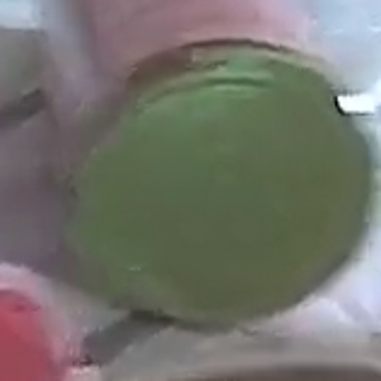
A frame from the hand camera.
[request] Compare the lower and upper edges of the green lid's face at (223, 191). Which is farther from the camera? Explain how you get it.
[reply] Normal (right, down, forward): (0.16, 0.50, -0.85)
Result: lower
